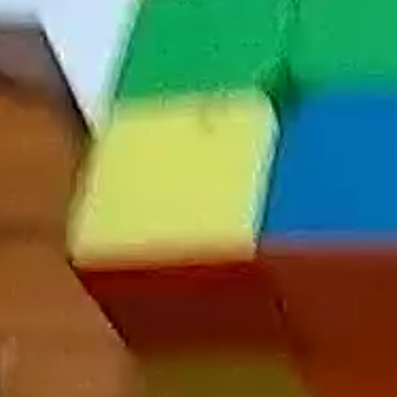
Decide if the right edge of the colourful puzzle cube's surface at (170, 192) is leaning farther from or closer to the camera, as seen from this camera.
closer

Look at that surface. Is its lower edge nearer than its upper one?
yes

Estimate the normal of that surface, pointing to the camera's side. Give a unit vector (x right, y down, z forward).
x=-0.31, y=-0.58, z=-0.75

